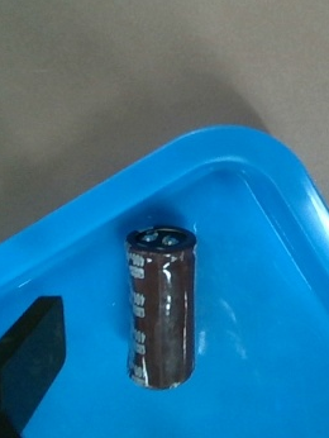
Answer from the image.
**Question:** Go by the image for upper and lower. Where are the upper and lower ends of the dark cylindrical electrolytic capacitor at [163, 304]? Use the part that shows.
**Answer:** [161, 227] and [166, 388]

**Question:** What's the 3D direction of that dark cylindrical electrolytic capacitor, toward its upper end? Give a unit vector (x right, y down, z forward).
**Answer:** (-0.04, -0.94, -0.34)

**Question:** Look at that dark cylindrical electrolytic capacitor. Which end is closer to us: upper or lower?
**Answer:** upper

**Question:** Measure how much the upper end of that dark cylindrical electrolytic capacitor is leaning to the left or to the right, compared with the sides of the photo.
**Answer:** 2 degrees left

